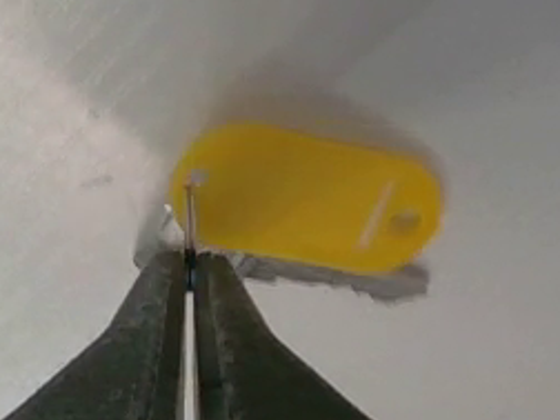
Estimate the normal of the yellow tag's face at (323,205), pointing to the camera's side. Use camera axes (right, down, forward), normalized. x=0.14, y=0.52, z=-0.84
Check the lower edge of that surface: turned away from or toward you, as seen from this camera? Away from me.
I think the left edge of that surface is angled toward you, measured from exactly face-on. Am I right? Yep.
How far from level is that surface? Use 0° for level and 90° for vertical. 6 degrees.
